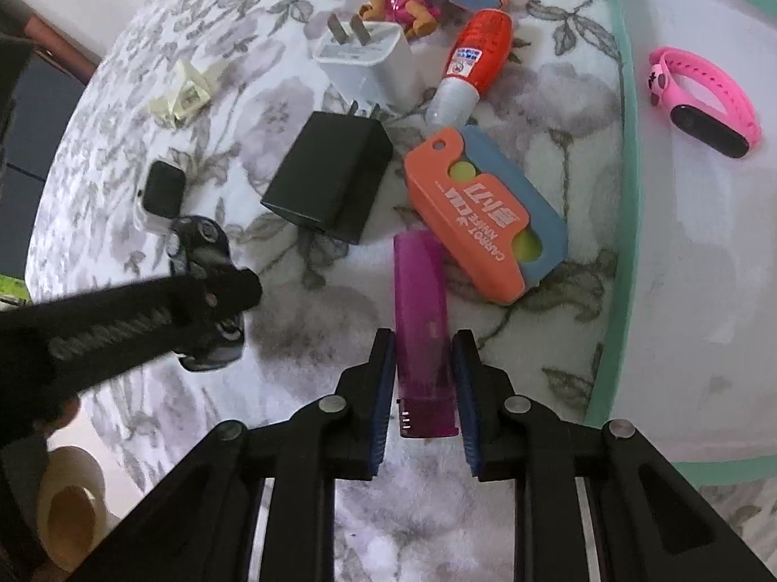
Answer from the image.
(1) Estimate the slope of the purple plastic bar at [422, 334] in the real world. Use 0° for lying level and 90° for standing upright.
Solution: 9 deg
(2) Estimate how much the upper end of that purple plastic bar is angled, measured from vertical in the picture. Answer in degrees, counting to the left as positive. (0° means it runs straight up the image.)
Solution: 4
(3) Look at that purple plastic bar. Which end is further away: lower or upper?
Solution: the upper end
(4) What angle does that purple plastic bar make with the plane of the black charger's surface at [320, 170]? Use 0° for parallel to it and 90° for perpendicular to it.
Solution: 5 deg
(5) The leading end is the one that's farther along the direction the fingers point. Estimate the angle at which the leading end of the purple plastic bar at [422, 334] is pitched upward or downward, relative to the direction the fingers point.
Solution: 52 deg upward
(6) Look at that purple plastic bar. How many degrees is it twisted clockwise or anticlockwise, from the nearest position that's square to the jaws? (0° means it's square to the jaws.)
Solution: 5 deg anticlockwise
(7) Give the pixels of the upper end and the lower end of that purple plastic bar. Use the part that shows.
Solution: [415, 230] and [430, 438]
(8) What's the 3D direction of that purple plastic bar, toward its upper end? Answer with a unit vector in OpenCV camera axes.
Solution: x=-0.03, y=-0.96, z=0.28
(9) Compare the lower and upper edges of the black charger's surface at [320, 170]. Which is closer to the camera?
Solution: the lower edge
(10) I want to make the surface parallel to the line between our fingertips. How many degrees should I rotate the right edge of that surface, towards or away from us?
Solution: turn it 13 deg away from us
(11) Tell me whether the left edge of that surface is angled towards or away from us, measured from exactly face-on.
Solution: away from us
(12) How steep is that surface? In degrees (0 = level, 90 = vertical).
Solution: 5 deg
